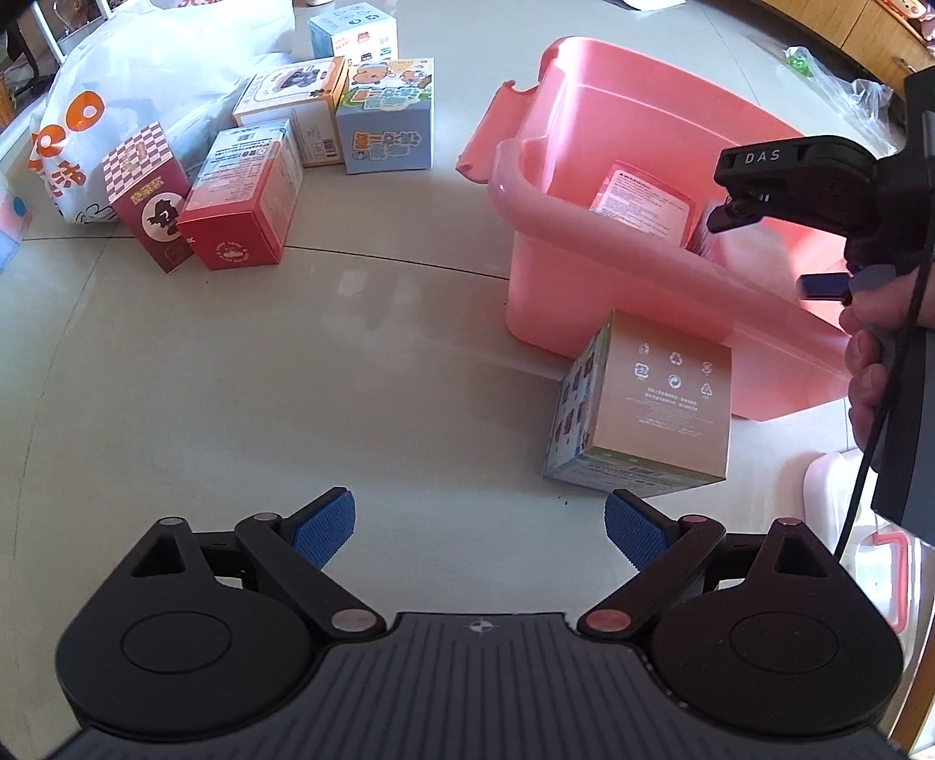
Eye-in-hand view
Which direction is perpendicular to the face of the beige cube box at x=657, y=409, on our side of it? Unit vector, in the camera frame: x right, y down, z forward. x=0.05, y=-0.32, z=-0.95
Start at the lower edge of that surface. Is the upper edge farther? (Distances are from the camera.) Yes.
